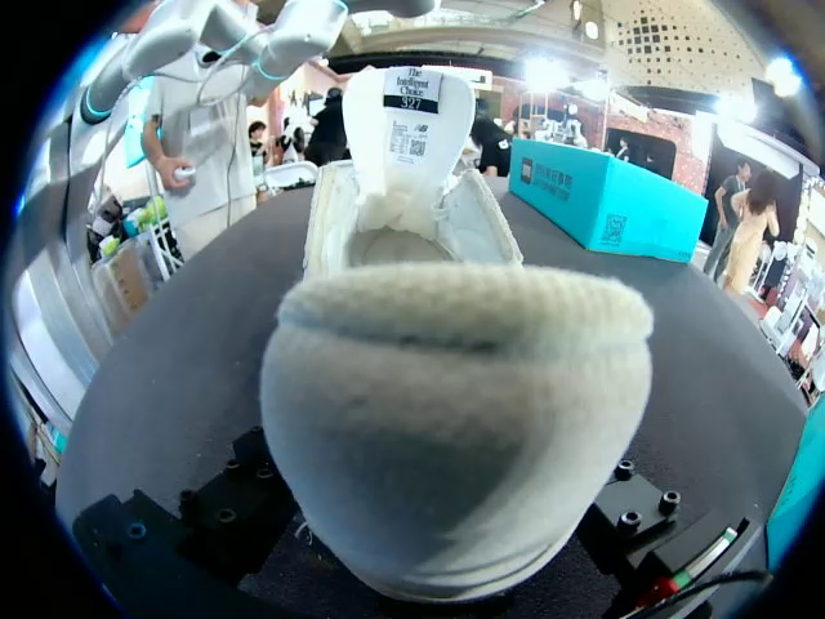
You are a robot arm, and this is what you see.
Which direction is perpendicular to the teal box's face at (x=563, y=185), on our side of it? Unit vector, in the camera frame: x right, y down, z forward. (-1.00, 0.03, -0.02)
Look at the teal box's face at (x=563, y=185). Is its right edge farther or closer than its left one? closer
